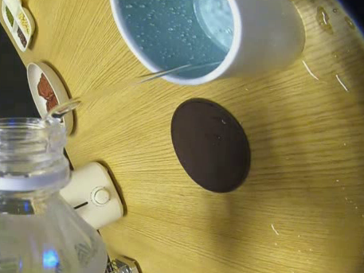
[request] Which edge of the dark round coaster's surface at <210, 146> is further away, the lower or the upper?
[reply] lower
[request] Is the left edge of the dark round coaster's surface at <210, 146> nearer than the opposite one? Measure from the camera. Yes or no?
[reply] no
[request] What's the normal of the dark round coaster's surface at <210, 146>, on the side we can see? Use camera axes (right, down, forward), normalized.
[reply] [-0.65, 0.28, -0.71]
